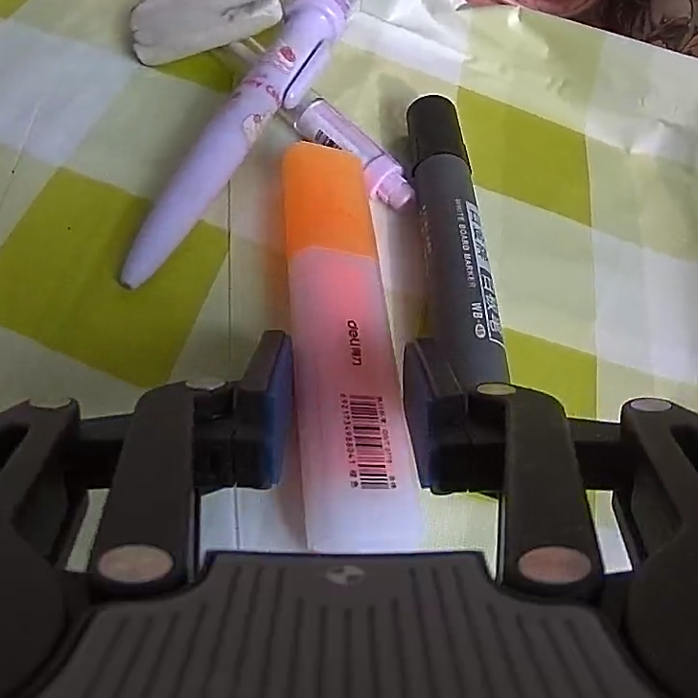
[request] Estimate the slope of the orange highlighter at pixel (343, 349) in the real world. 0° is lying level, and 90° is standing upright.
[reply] 1°.
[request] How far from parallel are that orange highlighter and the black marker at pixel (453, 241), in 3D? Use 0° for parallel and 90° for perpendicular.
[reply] 4°.
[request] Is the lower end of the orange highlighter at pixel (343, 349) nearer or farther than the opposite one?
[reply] Nearer.
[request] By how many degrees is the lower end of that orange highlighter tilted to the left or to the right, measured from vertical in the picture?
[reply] Right by 6°.
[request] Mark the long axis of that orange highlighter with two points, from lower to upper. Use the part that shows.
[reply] (367, 555) and (320, 141)
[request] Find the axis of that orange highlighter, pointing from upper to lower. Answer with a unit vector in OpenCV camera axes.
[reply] [0.10, 0.87, -0.48]
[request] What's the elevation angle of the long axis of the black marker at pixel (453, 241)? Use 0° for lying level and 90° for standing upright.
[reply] 0°.
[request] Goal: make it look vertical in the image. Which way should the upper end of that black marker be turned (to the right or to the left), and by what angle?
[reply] Turn it right by 10°.
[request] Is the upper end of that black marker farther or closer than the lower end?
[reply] Farther.
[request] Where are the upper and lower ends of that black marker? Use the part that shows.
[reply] (426, 95) and (478, 387)
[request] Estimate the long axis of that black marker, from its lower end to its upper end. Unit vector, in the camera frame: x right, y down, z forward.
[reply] [-0.04, -0.85, 0.52]
